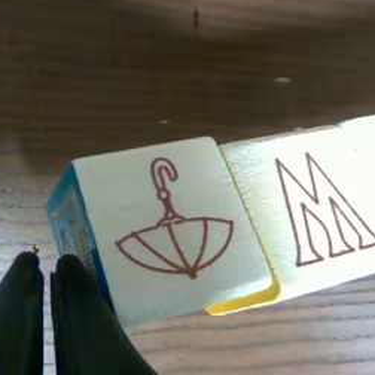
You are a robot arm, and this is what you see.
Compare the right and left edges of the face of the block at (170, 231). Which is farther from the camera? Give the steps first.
Normal (right, down, forward): x=0.41, y=-0.34, z=-0.85
Result: Right
